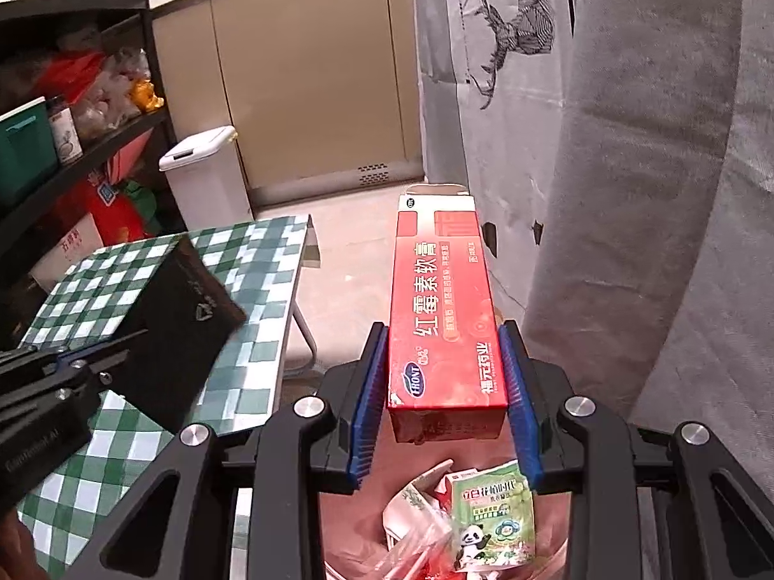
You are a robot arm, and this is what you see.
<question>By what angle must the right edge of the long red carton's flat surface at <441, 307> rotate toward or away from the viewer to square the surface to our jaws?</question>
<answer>0°</answer>
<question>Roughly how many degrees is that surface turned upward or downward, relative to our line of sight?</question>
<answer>41° up</answer>
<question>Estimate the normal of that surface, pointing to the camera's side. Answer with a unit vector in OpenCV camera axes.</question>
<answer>x=-0.10, y=-0.69, z=-0.72</answer>
